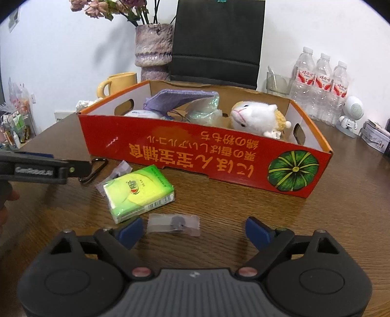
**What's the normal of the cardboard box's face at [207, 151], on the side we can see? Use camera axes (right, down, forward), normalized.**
[-0.25, 0.57, -0.78]

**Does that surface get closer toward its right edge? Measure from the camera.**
yes

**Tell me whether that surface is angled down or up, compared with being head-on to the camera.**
down

